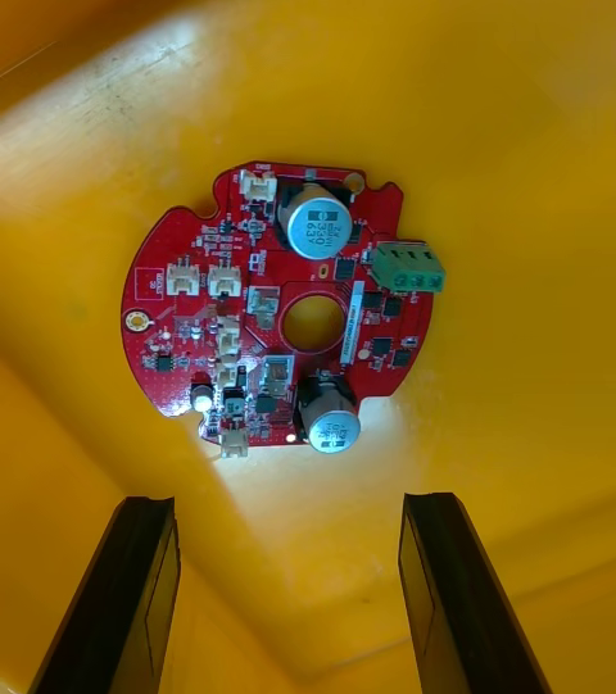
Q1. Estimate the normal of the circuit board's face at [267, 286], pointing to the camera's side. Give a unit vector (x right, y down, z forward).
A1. x=0.21, y=0.51, z=-0.83

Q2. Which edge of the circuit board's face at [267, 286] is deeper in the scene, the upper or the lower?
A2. lower

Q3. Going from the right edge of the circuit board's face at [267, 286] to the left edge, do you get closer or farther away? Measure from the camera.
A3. closer

